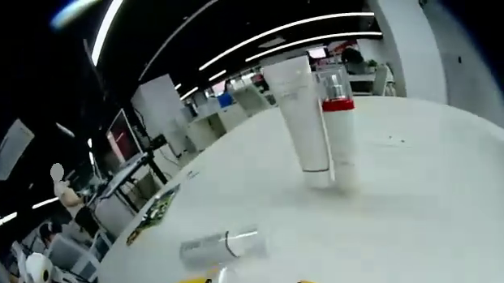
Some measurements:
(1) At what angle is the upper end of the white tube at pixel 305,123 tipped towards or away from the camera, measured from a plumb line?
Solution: Away by 2°.
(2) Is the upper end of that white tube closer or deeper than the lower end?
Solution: Closer.
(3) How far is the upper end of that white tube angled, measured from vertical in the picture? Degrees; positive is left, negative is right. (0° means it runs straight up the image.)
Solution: 16
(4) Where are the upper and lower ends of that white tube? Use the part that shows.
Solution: 283,60 and 319,188
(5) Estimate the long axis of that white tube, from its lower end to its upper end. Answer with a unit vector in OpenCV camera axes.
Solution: [-0.36, -0.90, -0.26]
